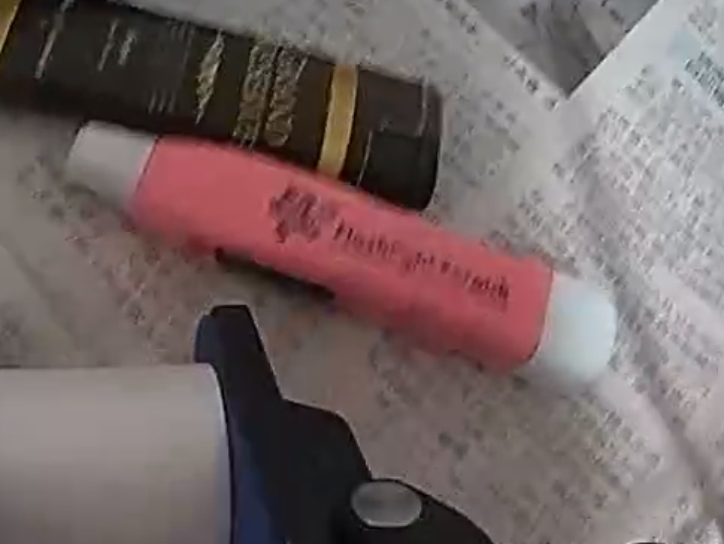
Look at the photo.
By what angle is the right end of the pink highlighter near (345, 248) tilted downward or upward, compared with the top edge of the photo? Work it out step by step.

Ends: right (614, 352); left (74, 139)
Result: Down by 22 deg

